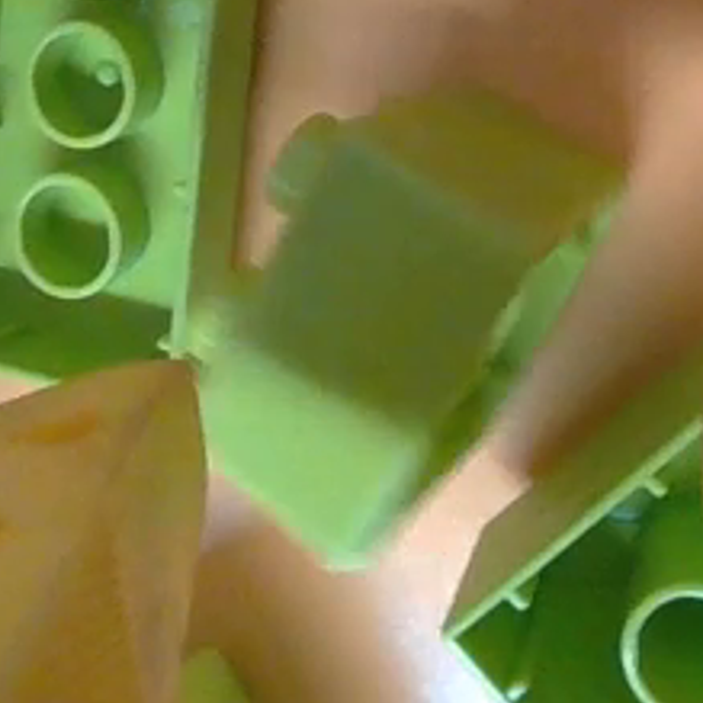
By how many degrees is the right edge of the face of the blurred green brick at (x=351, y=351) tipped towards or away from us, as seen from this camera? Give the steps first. Normal (right, down, forward): (-0.35, 0.18, -0.92)
Result: 21 degrees towards
